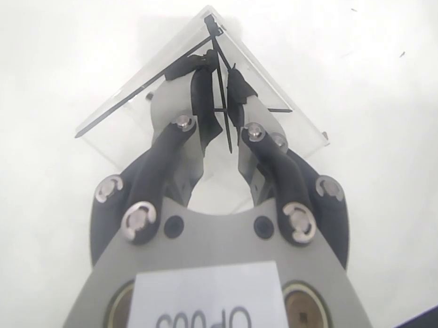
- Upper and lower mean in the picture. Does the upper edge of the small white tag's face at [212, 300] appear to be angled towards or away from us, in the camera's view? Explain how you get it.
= Normal (right, down, forward): x=-0.02, y=-0.67, z=-0.74
Result: away
